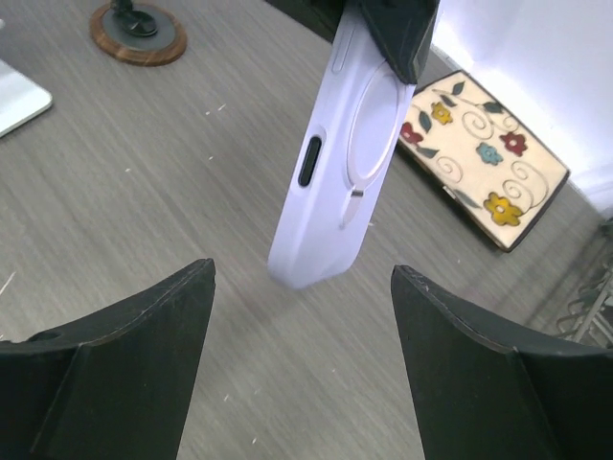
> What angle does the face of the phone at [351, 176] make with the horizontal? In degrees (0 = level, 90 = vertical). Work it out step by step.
Normal (right, down, forward): x=0.81, y=0.36, z=-0.46
Up: x=0.31, y=-0.45, z=-0.84
Result: 62°.
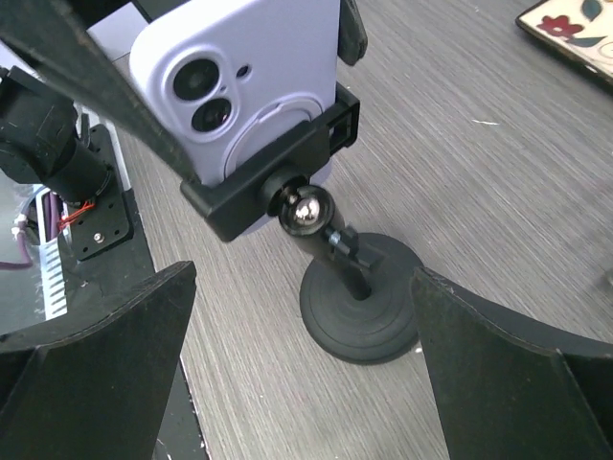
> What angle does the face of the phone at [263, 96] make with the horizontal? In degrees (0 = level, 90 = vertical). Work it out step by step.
Normal (right, down, forward): x=0.63, y=0.71, z=-0.32
Up: x=-0.23, y=-0.44, z=-0.87
Result: 80°.
